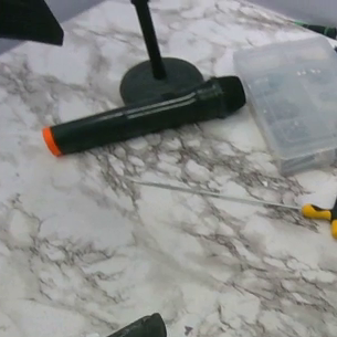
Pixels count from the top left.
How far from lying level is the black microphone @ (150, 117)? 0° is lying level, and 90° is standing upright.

3°

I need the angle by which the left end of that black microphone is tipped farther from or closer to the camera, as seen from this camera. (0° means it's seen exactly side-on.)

2° farther from the camera

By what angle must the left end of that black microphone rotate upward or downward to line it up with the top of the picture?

turn it 15° upward

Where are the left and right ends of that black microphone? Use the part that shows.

(47, 145) and (244, 92)

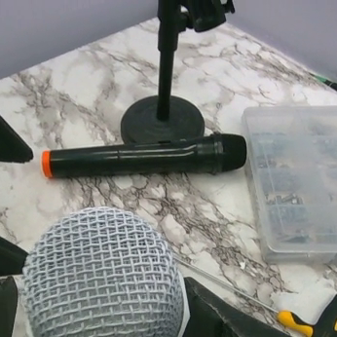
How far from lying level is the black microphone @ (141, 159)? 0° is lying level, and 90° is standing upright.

3°

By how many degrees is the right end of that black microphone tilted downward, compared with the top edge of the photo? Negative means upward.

-3

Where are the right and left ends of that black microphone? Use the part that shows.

(245, 153) and (42, 164)

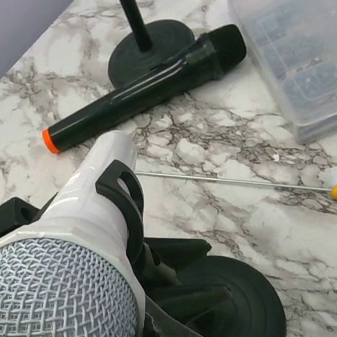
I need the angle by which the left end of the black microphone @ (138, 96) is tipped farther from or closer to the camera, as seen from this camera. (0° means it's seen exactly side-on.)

6° farther from the camera

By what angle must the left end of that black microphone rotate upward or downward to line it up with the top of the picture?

turn it 28° upward

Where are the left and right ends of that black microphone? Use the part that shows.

(46, 145) and (243, 41)

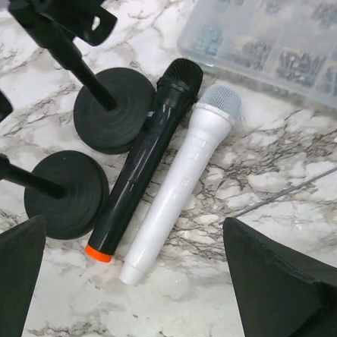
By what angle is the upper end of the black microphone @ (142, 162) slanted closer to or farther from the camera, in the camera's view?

2° farther from the camera

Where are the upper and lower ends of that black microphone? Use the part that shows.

(192, 61) and (95, 258)

